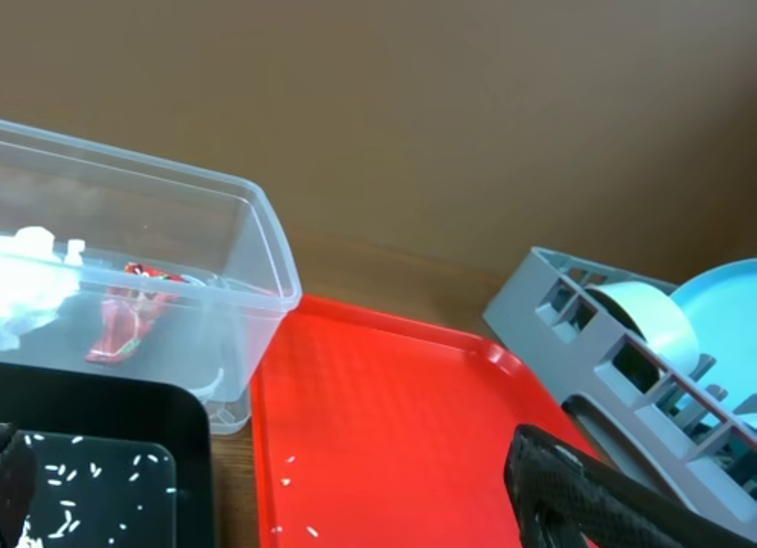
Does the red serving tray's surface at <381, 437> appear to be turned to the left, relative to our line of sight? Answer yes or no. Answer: no
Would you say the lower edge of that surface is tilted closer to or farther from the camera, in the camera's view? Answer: closer
